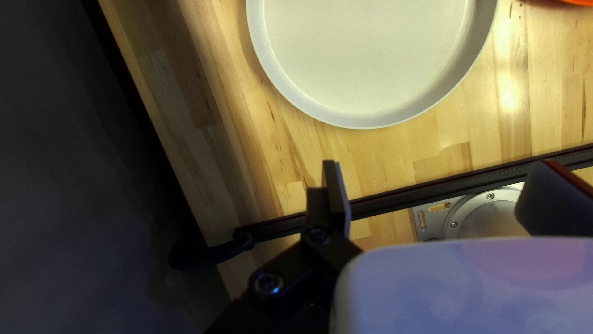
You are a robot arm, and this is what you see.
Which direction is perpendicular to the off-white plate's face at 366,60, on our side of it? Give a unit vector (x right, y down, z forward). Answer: (-0.02, 0.32, -0.95)
